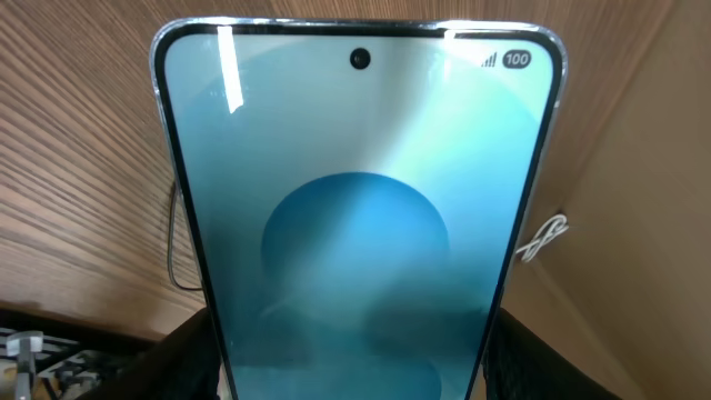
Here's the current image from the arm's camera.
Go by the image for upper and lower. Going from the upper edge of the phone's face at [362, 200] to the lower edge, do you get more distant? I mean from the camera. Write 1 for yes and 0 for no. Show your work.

Normal (right, down, forward): [0.02, 0.42, -0.91]
Result: 1

